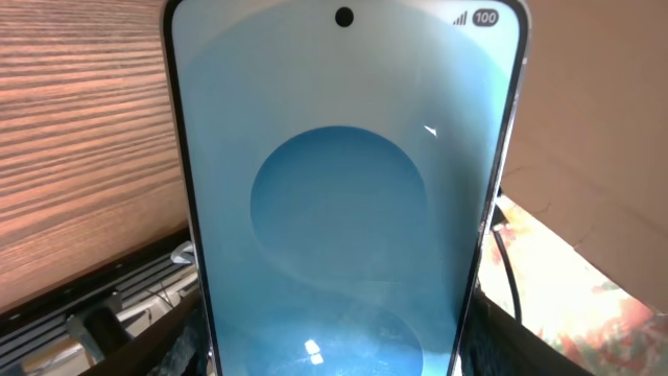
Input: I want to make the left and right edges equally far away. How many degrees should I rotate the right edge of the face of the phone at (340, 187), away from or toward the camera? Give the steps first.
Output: Normal (right, down, forward): x=-0.02, y=0.34, z=-0.94
Result: 0 degrees
